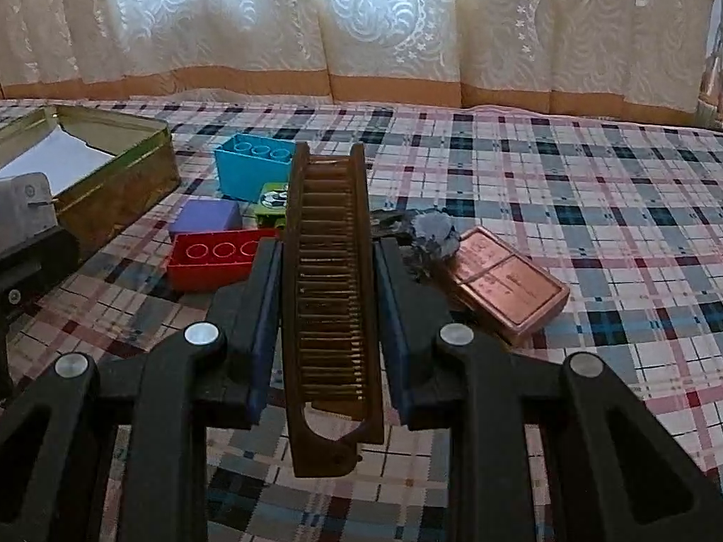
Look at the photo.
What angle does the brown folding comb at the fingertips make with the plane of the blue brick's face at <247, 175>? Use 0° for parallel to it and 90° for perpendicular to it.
55°
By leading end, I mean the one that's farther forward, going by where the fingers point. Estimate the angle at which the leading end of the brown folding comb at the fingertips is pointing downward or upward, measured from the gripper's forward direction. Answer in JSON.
{"direction": "up", "degrees": 32}
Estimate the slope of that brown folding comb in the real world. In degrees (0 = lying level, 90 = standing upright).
22°
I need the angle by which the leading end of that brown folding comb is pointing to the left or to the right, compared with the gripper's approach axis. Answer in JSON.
{"direction": "left", "degrees": 4}
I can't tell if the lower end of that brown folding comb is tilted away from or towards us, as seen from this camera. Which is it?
towards
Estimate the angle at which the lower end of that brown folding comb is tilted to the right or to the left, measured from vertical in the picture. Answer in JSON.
{"direction": "right", "degrees": 4}
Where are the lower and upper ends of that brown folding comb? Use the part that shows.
<344, 477> and <318, 143>
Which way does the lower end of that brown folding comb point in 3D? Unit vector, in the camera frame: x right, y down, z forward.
x=0.11, y=0.90, z=-0.42
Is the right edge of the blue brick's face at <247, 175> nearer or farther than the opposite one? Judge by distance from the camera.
nearer
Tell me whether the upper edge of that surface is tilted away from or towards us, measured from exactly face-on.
towards
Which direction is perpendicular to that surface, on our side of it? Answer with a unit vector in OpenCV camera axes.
x=-0.33, y=0.61, z=-0.72
